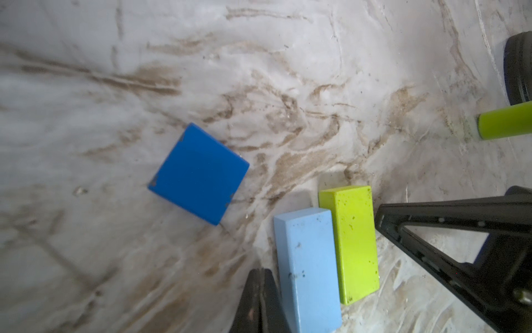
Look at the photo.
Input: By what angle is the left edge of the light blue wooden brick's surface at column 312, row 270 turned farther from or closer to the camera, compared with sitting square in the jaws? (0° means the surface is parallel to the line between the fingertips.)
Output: closer to the camera by 22 degrees
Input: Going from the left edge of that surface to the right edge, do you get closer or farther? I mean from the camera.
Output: farther
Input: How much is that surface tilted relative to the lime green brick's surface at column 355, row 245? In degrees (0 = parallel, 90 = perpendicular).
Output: 1 degree
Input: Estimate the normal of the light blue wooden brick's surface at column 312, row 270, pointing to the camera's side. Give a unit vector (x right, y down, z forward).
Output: x=0.41, y=-0.06, z=-0.91
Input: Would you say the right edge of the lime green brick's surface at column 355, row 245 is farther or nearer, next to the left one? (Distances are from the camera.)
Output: farther
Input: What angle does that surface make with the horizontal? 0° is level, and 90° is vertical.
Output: 1 degree
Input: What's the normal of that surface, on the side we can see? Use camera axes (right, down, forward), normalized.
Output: x=0.39, y=-0.07, z=-0.92
